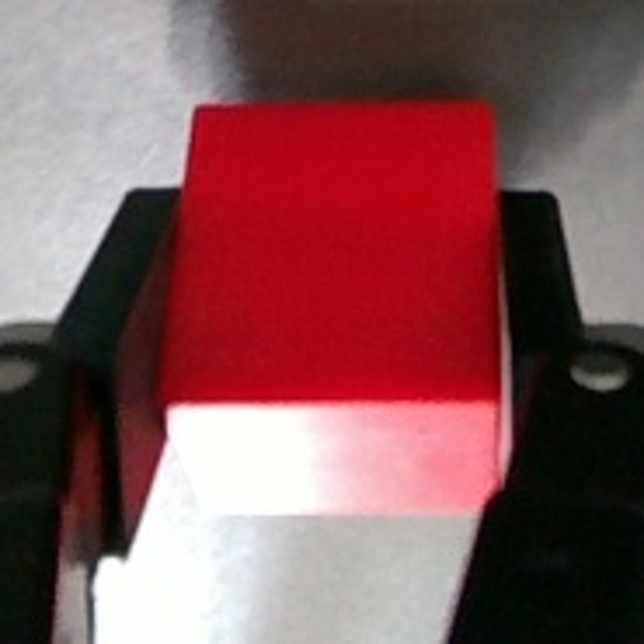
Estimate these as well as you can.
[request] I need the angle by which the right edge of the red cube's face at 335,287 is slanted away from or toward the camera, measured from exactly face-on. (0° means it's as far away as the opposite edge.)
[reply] Toward the camera by 3°.
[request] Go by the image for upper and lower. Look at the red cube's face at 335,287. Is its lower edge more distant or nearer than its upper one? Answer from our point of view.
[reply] Nearer.
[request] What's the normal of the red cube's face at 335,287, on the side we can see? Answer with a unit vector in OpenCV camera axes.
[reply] x=-0.06, y=-0.41, z=-0.91
